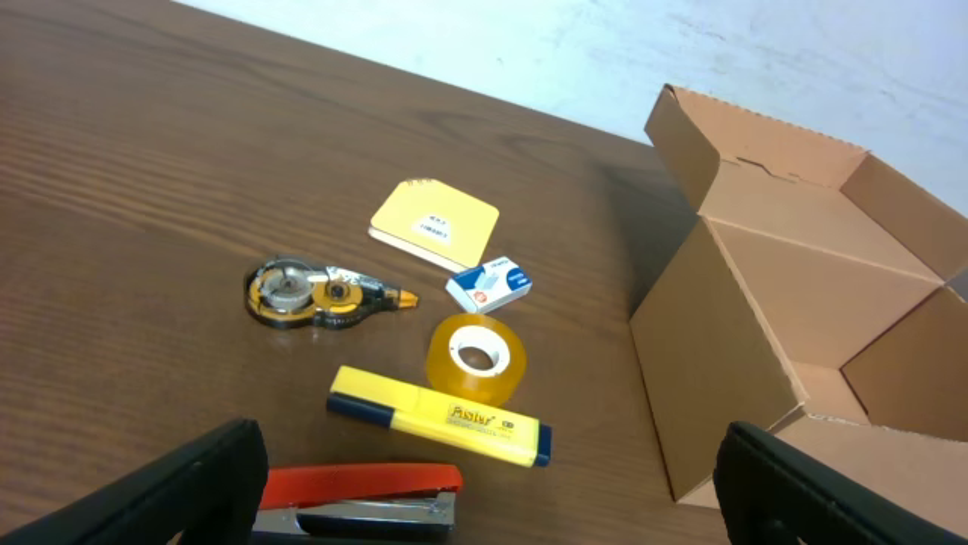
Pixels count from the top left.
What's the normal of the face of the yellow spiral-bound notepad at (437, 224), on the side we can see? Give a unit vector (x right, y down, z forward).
[0.30, -0.68, -0.66]
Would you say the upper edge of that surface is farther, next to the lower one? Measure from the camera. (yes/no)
yes
